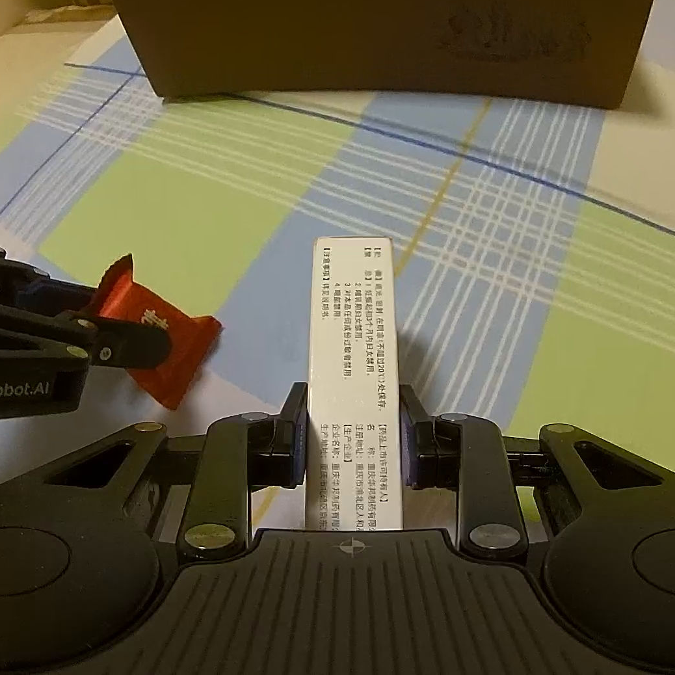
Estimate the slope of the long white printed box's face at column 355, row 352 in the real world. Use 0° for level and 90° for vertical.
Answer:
6 degrees
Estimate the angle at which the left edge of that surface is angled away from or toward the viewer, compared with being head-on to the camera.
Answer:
away from the viewer by 1 degree
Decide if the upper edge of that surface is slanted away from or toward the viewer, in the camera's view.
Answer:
away from the viewer
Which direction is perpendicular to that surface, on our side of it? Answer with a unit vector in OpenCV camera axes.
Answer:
[-0.05, -0.37, -0.93]
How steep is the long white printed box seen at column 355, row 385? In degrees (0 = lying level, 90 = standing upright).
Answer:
3 degrees
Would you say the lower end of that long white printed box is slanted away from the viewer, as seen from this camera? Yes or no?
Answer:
no
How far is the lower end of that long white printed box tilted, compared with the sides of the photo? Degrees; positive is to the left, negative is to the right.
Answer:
-1
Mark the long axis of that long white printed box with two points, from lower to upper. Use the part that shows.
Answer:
column 356, row 531 and column 353, row 237
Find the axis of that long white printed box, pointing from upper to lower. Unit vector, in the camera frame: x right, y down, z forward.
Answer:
[-0.01, 0.94, -0.35]
